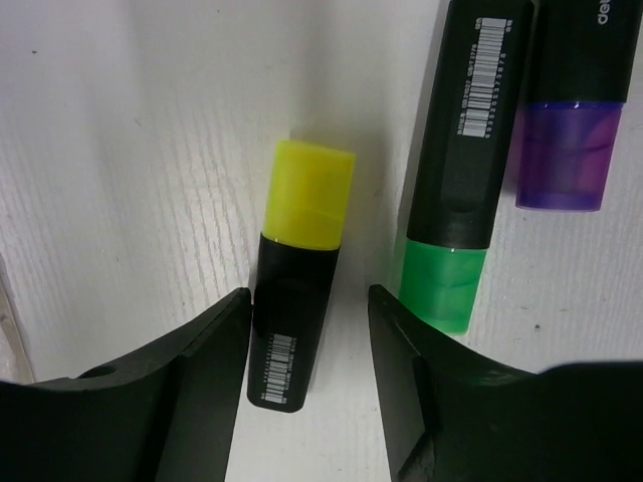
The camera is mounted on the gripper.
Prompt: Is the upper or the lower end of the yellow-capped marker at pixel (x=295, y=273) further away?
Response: the lower end

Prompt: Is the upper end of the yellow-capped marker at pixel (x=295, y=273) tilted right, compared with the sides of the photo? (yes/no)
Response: yes

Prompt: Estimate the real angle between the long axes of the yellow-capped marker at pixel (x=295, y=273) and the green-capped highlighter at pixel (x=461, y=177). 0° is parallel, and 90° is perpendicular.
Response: 5 degrees

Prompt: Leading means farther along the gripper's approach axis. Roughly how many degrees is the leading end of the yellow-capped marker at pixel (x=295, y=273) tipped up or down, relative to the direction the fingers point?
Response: 60 degrees up

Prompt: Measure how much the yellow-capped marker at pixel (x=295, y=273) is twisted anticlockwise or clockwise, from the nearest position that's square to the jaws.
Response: 11 degrees clockwise

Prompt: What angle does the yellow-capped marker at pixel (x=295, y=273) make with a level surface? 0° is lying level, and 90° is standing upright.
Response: 0 degrees

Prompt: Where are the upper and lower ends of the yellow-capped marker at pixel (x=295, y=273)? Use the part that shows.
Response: (x=313, y=143) and (x=276, y=410)

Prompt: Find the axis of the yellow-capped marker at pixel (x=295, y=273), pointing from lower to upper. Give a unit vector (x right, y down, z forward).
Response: (0.15, -0.93, -0.33)

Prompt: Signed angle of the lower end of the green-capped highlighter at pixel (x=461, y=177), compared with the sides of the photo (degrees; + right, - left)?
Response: -10

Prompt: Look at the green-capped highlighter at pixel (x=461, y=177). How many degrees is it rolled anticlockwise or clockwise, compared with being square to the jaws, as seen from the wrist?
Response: 7 degrees clockwise

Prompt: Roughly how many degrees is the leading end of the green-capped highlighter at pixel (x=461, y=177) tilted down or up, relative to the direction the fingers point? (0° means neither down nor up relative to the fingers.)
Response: 56 degrees up

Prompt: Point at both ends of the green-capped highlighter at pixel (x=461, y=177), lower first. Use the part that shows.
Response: (x=433, y=330) and (x=494, y=0)

